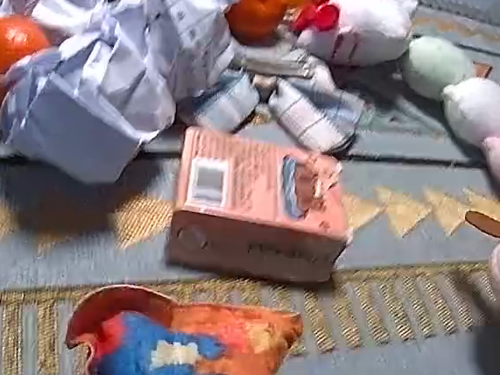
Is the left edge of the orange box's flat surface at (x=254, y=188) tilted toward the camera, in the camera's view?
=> yep
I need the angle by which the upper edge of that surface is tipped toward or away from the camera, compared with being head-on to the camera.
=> away from the camera by 46 degrees
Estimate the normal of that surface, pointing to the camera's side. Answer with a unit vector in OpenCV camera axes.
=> (0.25, -0.69, -0.68)
